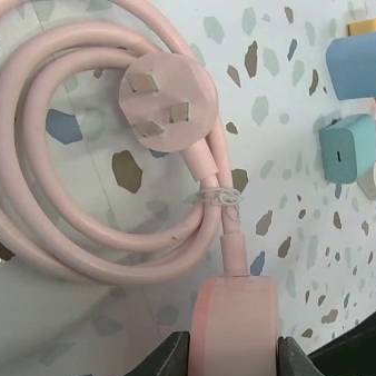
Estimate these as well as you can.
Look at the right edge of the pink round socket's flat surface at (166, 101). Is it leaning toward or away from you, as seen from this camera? Toward me
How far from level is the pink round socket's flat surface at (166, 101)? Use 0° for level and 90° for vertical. 61°
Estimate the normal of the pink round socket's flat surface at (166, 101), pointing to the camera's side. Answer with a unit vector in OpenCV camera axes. (-0.26, 0.18, -0.95)
